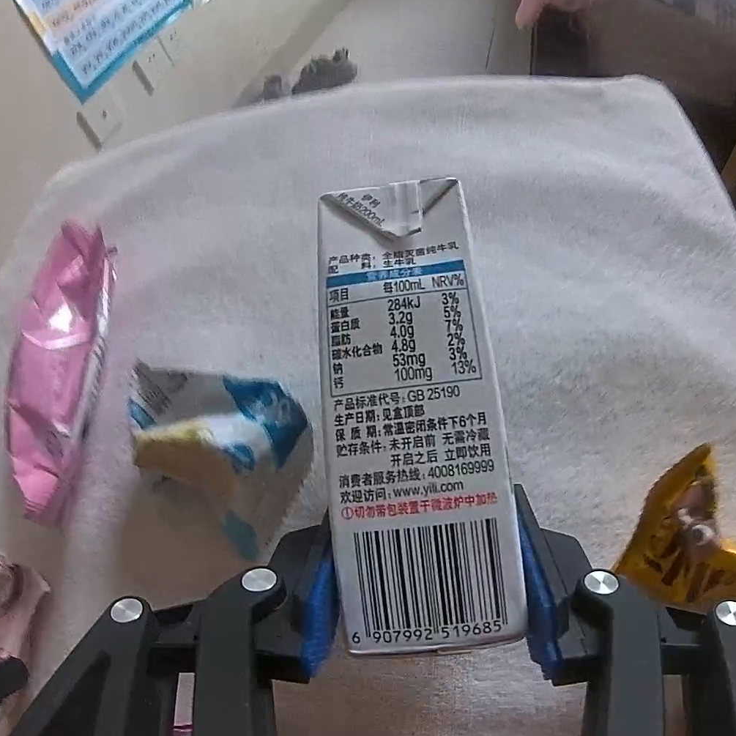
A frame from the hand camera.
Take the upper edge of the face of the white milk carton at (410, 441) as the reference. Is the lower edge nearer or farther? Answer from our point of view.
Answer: Nearer.
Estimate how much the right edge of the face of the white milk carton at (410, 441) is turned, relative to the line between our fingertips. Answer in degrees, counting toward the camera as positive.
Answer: 2
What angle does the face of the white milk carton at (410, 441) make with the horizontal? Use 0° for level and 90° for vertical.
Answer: 7 degrees.
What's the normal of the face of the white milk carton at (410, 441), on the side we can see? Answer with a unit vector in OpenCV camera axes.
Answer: x=-0.15, y=-0.31, z=-0.94
